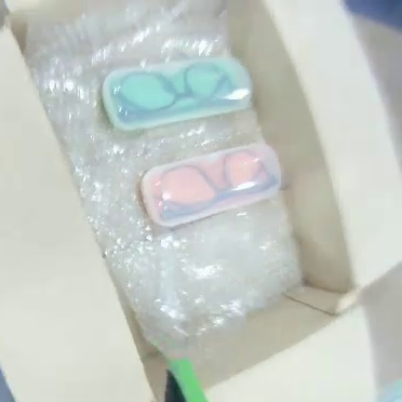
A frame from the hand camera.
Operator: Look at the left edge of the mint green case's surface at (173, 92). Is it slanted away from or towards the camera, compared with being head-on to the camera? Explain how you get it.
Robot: Normal (right, down, forward): x=0.42, y=0.00, z=-0.91
Result: towards
